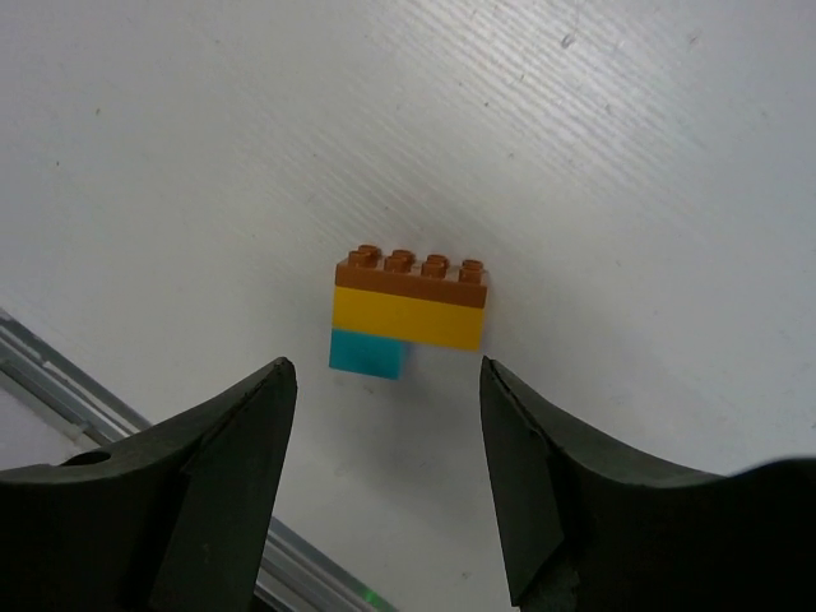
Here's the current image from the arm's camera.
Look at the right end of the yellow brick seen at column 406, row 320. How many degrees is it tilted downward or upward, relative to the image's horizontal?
9 degrees downward.
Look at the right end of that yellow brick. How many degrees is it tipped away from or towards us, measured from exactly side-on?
6 degrees towards us.
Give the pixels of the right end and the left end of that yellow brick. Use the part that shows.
column 481, row 331 and column 332, row 308
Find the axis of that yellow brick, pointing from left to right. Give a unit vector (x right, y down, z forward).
[0.98, 0.15, -0.11]
